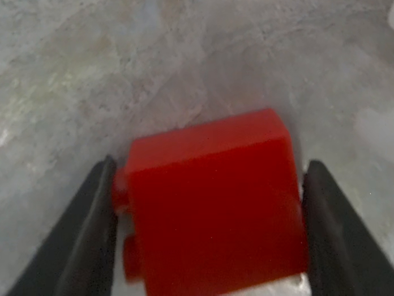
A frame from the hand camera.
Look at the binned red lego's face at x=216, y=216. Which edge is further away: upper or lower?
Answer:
Lower
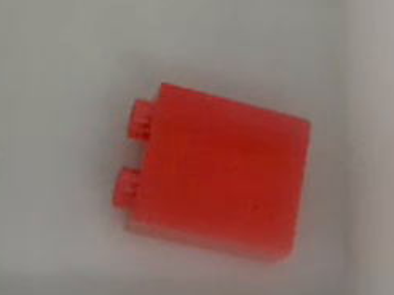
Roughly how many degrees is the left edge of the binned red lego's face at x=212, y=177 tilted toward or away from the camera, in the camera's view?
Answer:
9° toward
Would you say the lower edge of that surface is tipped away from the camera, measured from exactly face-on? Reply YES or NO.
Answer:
NO
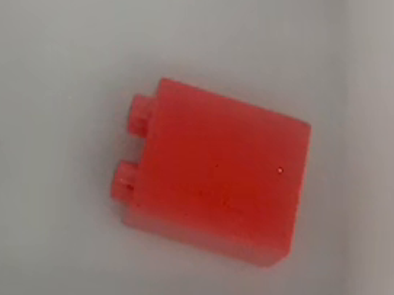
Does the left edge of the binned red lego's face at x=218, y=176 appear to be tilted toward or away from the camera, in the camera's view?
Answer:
Toward
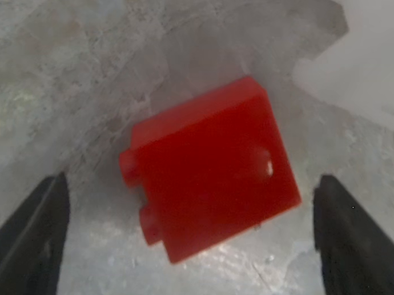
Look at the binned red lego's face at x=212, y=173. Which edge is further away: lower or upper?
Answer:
Lower
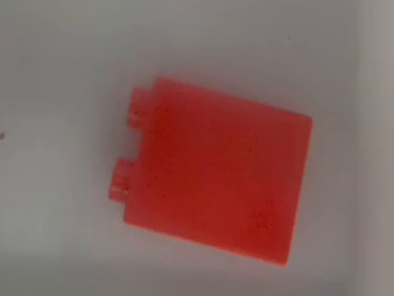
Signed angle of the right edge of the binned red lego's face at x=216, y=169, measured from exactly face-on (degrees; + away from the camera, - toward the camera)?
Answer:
3
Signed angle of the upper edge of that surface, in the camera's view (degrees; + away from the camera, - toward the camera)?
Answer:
-5
